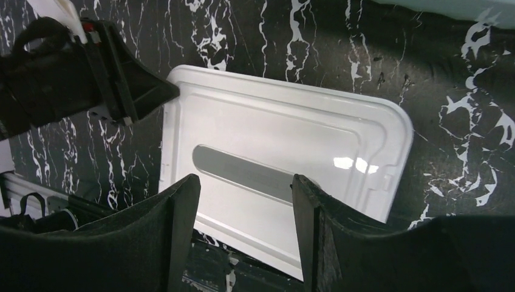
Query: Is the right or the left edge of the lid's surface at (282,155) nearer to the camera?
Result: Right.
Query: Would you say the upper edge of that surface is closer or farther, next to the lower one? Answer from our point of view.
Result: Closer.
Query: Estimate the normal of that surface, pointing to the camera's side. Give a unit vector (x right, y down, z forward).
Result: x=-0.47, y=0.17, z=-0.87
